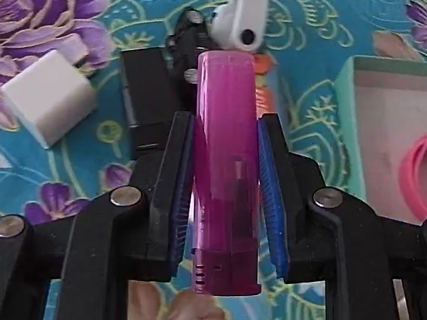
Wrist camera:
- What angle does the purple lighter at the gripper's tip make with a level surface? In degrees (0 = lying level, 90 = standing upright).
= 11 degrees.
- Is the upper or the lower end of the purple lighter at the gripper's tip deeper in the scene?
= Upper.
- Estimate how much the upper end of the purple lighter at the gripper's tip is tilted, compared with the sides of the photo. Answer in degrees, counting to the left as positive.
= -1
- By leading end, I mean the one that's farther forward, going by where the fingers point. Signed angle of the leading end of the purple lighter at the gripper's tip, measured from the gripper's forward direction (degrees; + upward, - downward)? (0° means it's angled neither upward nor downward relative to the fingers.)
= 44
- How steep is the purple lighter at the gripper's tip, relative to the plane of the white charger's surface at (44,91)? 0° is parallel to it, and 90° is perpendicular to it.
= 13 degrees.
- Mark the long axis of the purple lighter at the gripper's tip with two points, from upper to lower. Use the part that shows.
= (226,51) and (223,295)
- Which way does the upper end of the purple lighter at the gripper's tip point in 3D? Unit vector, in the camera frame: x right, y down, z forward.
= x=0.02, y=-0.98, z=0.17
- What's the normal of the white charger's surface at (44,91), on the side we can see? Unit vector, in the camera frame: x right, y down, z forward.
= x=0.14, y=-0.39, z=-0.91
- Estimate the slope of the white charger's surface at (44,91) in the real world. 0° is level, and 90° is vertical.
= 2 degrees.
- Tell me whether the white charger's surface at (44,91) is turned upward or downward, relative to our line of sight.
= Up.
